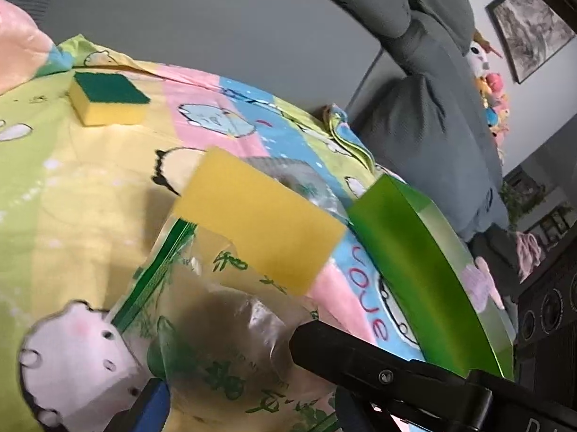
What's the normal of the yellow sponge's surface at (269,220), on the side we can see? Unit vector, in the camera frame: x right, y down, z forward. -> (0.34, 0.05, -0.94)
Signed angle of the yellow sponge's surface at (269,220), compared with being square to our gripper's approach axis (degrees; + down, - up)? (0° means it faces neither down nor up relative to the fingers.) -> 5
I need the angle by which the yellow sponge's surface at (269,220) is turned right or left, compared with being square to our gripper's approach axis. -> 12° right
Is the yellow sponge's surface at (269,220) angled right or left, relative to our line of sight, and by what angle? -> 16° right
